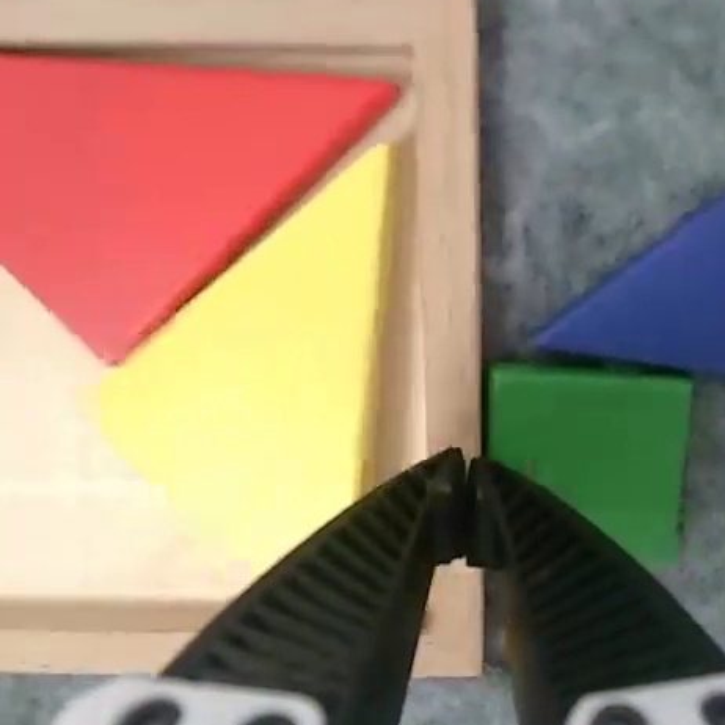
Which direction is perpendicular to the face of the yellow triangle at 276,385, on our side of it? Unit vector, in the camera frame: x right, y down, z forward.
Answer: [-0.25, 0.23, -0.94]
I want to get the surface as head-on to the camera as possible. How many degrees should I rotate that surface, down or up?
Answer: turn it up by 16°
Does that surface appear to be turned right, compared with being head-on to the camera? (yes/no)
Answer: no
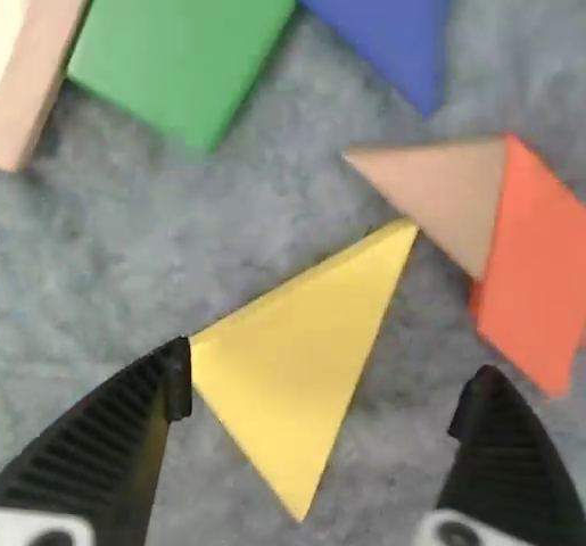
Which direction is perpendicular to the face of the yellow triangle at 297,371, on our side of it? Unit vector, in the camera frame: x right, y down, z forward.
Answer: [0.15, 0.42, -0.90]
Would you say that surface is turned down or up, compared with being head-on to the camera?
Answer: down
